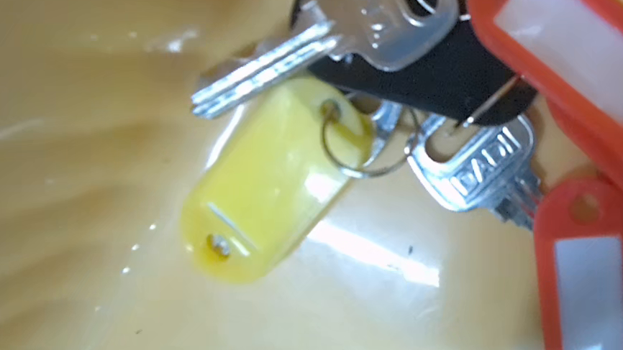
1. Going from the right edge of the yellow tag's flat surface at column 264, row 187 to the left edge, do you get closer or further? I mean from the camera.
Further
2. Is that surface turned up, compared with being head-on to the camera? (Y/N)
N
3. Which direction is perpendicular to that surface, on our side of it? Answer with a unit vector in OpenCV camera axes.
x=-0.36, y=0.36, z=-0.86
